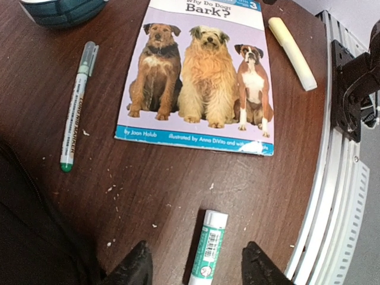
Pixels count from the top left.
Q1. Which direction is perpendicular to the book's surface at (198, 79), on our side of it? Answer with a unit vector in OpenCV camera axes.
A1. [0.13, -0.22, -0.97]

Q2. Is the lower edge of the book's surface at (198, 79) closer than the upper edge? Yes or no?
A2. yes

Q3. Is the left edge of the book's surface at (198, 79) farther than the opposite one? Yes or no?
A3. no

